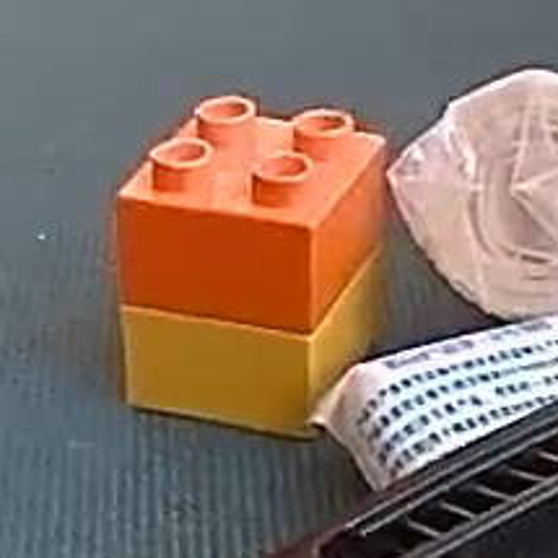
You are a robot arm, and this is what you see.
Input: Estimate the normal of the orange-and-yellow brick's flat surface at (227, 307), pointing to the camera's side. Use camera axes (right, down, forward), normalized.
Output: [-0.37, 0.46, -0.81]
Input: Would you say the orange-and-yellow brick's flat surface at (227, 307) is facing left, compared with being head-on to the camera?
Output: yes
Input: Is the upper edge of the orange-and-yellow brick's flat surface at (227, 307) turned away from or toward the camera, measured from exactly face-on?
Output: toward
